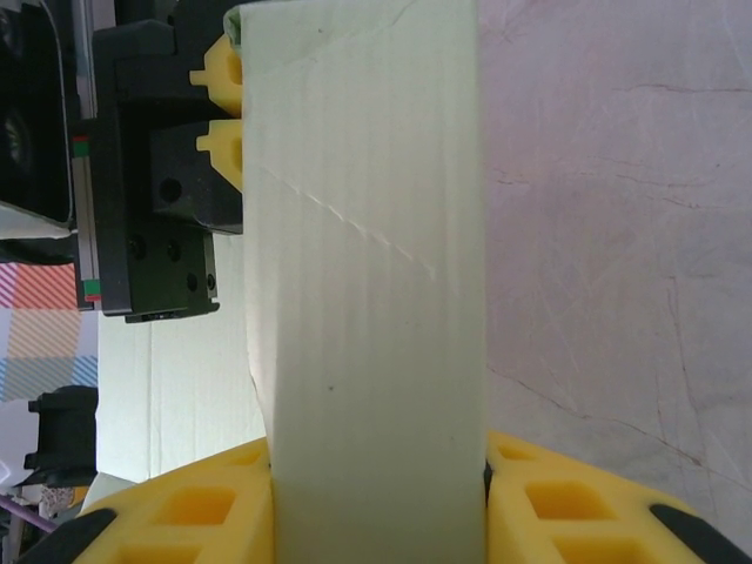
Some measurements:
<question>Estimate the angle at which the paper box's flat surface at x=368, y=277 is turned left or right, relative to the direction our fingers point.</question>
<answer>left by 2 deg</answer>
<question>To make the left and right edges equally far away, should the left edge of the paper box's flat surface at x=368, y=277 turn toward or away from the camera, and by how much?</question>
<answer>turn it toward the camera by 3 deg</answer>
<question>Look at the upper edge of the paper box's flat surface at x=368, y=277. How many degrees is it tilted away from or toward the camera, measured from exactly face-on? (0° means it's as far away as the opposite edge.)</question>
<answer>away by 3 deg</answer>
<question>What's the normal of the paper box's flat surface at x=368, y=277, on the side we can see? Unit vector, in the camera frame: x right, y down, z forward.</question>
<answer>x=-0.03, y=-0.04, z=-1.00</answer>
